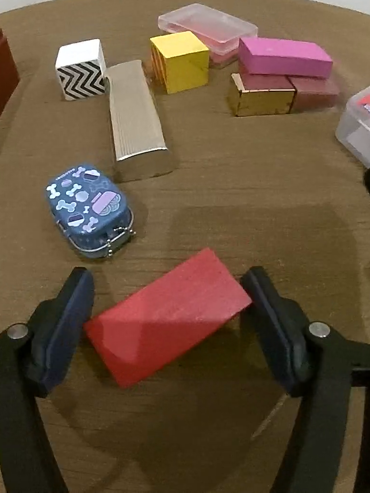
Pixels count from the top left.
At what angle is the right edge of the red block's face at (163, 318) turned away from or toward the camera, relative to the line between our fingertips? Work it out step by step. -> Normal (right, down, forward): x=0.01, y=-0.36, z=-0.93
Line between the fingertips: x=1.00, y=0.00, z=0.07
Result: 3° toward
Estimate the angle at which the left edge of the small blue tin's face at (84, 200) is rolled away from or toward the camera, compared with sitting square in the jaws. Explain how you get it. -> Normal (right, down, forward): x=0.04, y=-0.44, z=-0.90
Line between the fingertips: x=1.00, y=0.00, z=0.07
Result: 1° away
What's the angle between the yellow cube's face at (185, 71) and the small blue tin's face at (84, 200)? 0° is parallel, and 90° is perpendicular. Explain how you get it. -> Normal (right, down, forward): x=0.40, y=0.82, z=-0.41
Other normal: x=0.04, y=-0.44, z=-0.90
Result: 89°
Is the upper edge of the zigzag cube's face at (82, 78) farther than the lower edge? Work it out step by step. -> Normal (right, down, forward): x=0.19, y=0.88, z=-0.43
Result: nope
